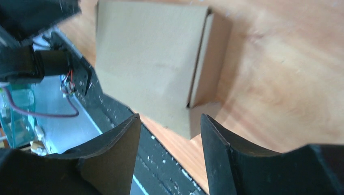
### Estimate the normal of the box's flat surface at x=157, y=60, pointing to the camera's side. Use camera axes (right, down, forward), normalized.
x=-0.55, y=0.16, z=-0.82

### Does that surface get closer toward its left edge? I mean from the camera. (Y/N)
N

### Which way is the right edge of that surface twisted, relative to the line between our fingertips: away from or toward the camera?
toward

